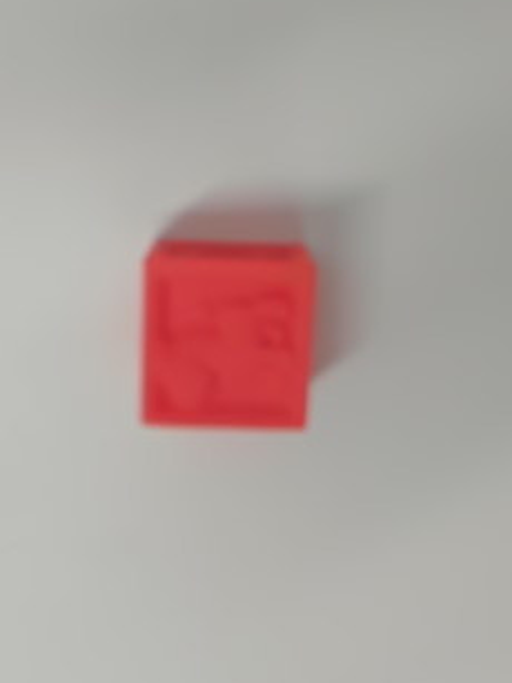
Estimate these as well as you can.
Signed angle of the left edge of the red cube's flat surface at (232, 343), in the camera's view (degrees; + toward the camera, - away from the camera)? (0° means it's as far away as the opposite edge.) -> 0
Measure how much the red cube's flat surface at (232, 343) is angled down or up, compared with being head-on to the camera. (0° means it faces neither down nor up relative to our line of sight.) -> Down by 8 deg.
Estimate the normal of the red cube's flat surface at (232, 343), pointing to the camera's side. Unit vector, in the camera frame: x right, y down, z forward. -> (0.02, 0.15, -0.99)
